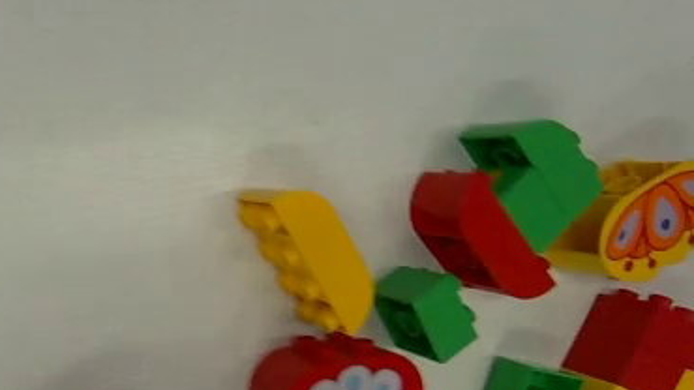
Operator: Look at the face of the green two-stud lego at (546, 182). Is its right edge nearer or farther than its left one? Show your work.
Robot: Normal (right, down, forward): (0.51, 0.03, -0.86)
Result: Farther.
